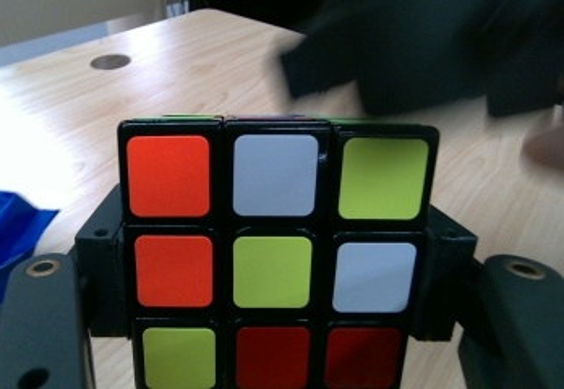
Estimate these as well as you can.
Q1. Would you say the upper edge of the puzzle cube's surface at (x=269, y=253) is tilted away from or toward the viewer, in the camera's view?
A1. toward

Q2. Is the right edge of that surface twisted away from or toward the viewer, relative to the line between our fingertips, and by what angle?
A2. 2 degrees toward

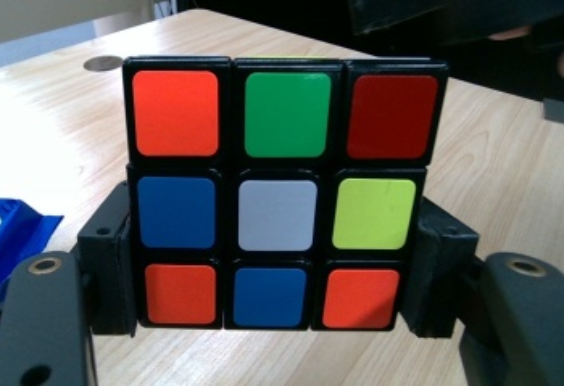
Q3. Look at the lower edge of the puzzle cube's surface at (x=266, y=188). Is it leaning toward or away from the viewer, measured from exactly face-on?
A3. away

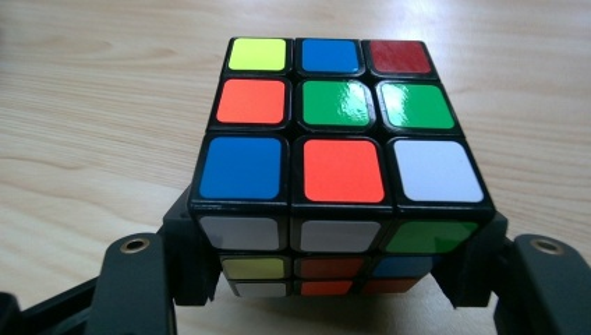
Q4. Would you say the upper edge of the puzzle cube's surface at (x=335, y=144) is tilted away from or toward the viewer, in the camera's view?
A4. away

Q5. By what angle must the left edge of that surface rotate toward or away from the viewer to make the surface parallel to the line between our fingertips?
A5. turn it 1 degree away from the viewer

